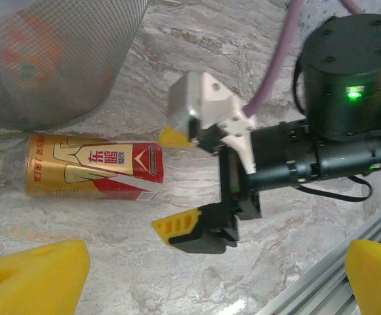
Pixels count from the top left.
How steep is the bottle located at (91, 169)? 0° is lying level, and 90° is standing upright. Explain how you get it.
Ends: right (163, 172); left (0, 166)
Axis, left to right (right, down, forward): [0.92, 0.06, 0.38]
Up: [0.42, -0.39, -0.82]
Result: 2 degrees
